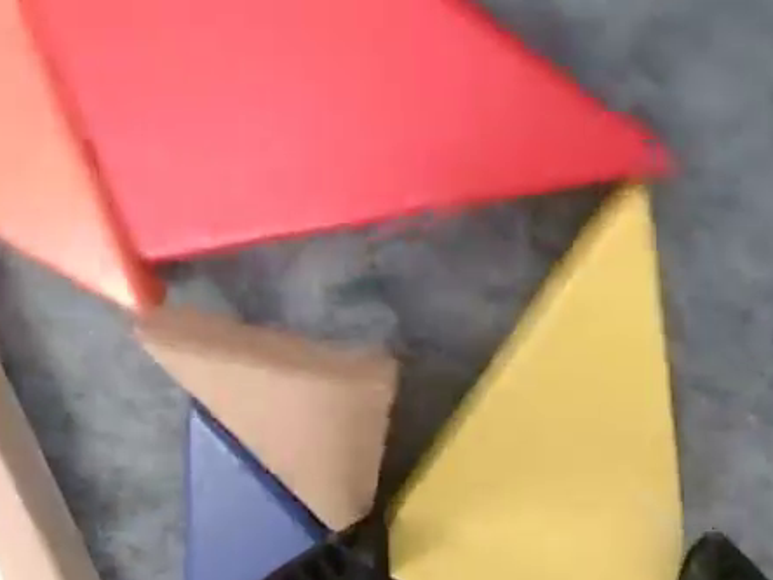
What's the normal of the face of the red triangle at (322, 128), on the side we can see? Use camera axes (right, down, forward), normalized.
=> x=-0.15, y=0.32, z=-0.94
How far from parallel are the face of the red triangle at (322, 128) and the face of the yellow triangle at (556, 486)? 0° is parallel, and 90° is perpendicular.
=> 4 degrees
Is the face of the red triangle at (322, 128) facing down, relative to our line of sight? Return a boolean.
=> true
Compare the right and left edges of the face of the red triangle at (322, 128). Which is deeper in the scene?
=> left
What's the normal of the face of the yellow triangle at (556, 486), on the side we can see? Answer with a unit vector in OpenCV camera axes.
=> x=-0.09, y=0.36, z=-0.93
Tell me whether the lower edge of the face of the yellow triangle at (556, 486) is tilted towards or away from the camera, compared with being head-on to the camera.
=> away
